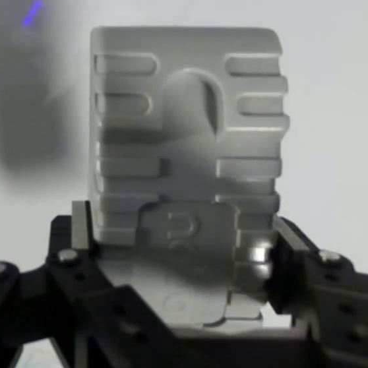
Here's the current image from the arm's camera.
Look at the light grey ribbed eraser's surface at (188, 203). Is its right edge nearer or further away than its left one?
Further away
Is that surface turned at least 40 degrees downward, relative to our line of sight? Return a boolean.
False
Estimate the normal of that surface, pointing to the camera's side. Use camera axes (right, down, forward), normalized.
x=0.25, y=0.22, z=-0.94
